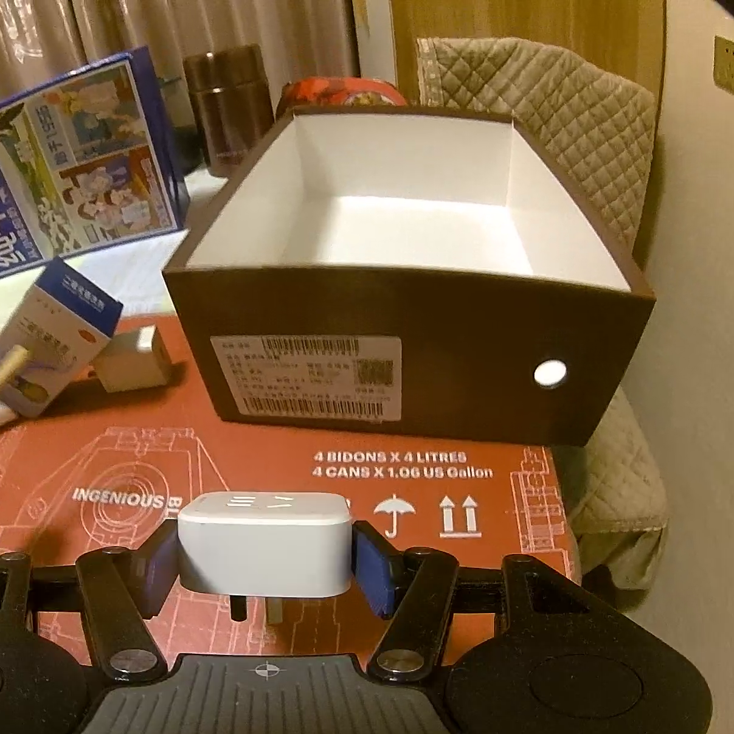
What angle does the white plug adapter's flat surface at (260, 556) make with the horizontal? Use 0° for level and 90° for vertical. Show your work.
Normal (right, down, forward): (0.08, 0.00, -1.00)
Up: (0.00, -0.70, -0.71)
Result: 45 degrees.

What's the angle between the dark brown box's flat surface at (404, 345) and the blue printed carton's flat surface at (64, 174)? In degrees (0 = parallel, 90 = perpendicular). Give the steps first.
Normal (right, down, forward): (-0.09, 0.69, -0.71)
Other normal: (0.17, 0.71, -0.68)
Result: 15 degrees.

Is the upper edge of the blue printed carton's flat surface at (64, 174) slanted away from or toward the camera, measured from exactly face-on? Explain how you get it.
Normal (right, down, forward): (0.17, 0.71, -0.68)
Result: Toward.

